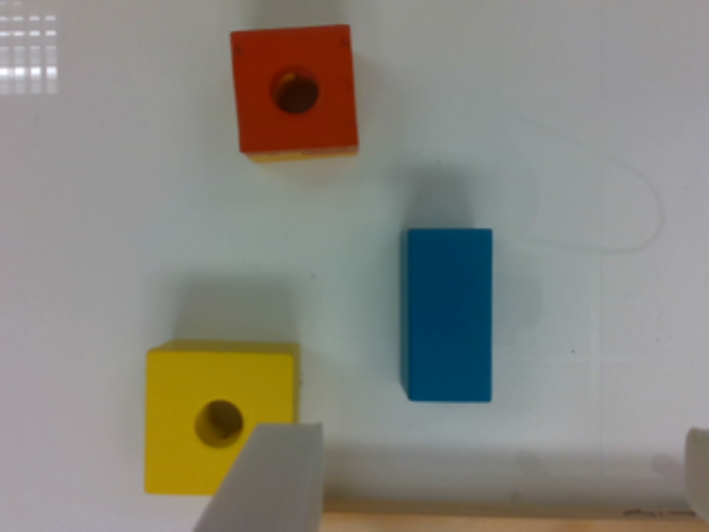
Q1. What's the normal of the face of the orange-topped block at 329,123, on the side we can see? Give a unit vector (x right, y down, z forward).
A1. (-0.01, 0.05, -1.00)

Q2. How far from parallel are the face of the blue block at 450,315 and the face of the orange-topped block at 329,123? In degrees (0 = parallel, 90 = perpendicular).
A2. 1°

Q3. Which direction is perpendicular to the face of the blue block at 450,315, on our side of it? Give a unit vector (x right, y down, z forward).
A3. (-0.02, 0.05, -1.00)

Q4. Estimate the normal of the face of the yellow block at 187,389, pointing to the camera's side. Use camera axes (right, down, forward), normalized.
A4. (-0.02, 0.03, -1.00)

